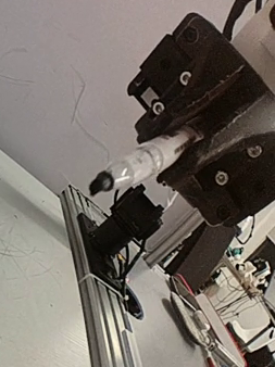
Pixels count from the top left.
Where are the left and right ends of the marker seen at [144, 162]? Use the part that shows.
[89, 192] and [197, 130]
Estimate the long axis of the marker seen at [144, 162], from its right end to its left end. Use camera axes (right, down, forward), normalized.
x=-0.45, y=0.27, z=-0.85
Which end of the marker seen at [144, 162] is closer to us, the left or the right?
left
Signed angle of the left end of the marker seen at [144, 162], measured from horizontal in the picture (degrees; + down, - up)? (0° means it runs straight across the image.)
30
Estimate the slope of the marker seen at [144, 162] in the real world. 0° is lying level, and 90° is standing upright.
25 degrees
